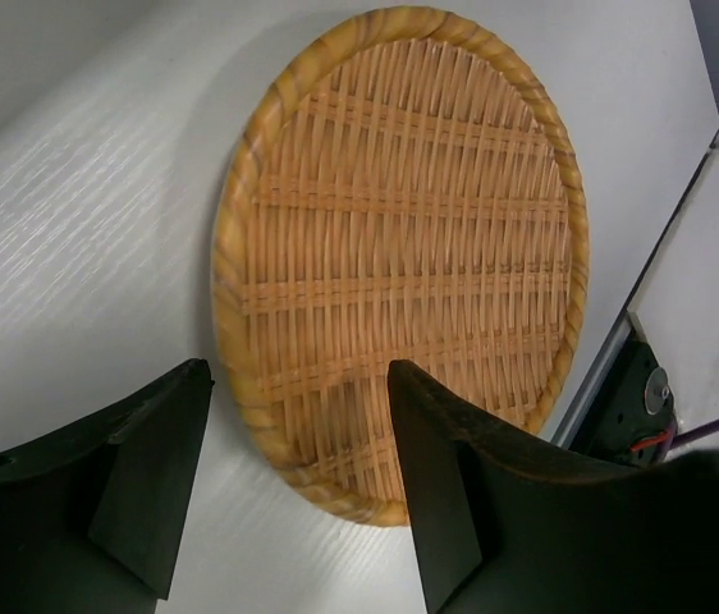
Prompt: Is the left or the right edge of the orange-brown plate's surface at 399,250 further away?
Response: right

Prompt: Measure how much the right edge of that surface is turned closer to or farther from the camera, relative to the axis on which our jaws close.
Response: farther by 33°

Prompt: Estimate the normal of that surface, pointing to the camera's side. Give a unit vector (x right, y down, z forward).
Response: [0.61, 0.08, -0.79]

